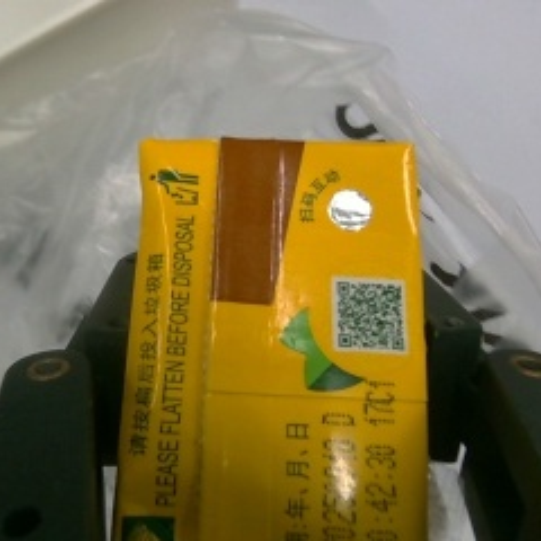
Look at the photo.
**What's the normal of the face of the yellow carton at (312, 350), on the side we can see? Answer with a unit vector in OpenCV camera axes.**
(0.06, -0.23, -0.97)

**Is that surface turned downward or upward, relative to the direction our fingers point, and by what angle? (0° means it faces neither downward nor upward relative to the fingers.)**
up by 31°

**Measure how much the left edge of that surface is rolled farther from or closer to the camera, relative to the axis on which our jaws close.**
farther by 1°

